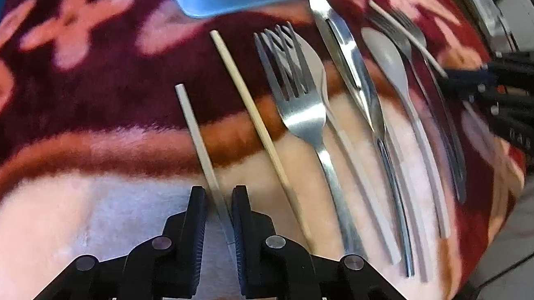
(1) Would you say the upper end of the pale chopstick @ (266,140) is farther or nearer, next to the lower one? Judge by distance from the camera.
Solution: Farther
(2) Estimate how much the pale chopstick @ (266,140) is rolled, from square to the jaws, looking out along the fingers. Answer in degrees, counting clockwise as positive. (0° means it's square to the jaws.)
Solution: -26
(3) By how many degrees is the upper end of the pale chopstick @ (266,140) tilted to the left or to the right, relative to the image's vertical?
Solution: Left by 24 degrees
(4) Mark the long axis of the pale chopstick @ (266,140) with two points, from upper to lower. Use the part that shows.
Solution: (213,30) and (314,252)
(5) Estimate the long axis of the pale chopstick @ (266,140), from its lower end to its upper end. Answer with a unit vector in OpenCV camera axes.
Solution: (-0.41, -0.91, 0.09)
